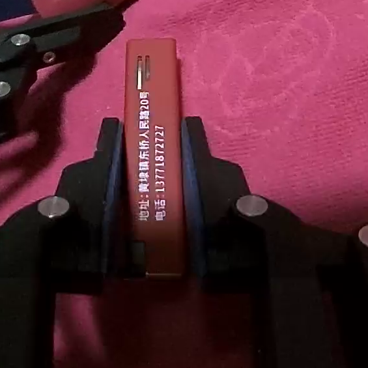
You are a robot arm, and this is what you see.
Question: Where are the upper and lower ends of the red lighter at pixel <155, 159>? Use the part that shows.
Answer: <145, 38> and <165, 279>

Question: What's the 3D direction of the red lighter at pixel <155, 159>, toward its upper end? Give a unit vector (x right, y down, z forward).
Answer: (-0.11, -0.95, 0.29)

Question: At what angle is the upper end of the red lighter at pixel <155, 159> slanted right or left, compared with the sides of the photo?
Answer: left by 5°

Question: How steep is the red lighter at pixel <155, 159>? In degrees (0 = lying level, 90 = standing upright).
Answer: 1°

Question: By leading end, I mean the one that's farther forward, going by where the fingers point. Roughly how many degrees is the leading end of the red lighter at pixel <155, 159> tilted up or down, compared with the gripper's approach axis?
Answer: up by 35°

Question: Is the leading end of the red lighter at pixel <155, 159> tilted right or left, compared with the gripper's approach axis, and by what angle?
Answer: left by 5°

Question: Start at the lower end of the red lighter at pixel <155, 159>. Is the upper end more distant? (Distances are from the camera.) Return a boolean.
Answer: true

